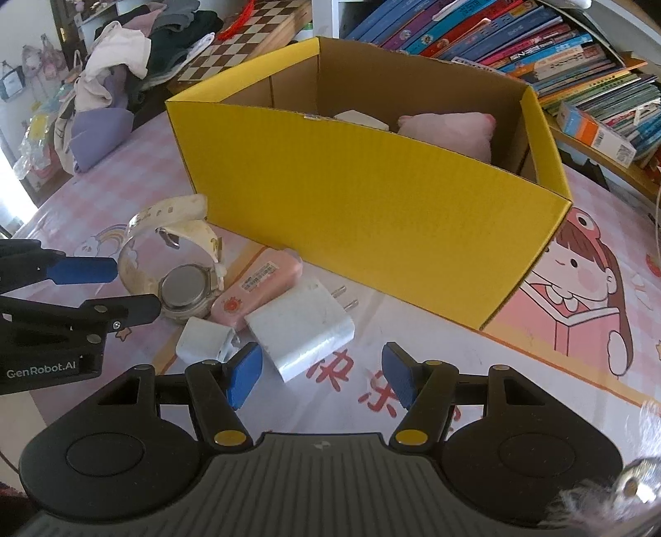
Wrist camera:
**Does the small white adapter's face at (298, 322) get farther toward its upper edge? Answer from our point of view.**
yes

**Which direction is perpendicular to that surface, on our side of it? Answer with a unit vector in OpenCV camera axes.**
x=0.02, y=-0.59, z=-0.81

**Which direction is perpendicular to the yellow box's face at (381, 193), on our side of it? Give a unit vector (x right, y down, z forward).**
x=-0.45, y=0.72, z=-0.53

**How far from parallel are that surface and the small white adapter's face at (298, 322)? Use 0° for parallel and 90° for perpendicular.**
90°

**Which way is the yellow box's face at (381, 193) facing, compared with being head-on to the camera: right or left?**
left

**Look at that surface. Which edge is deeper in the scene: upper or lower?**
the lower edge

